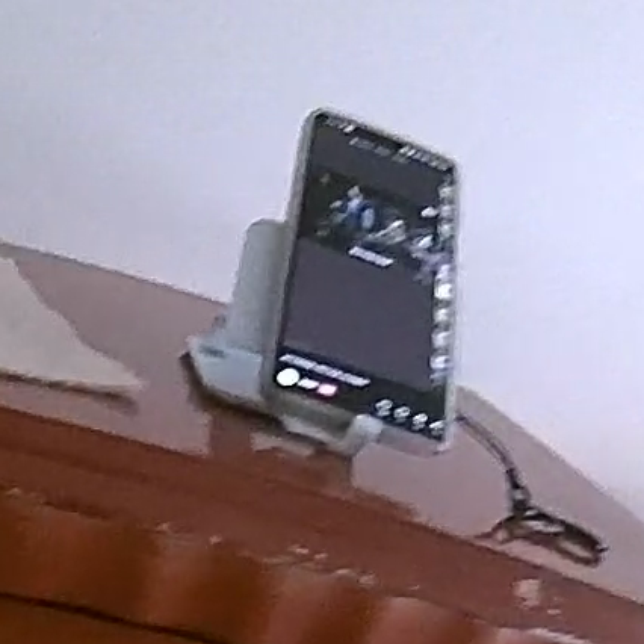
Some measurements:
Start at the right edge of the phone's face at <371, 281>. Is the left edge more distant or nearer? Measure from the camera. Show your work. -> Normal (right, down, forward): (0.34, -0.53, -0.77)
Result: nearer
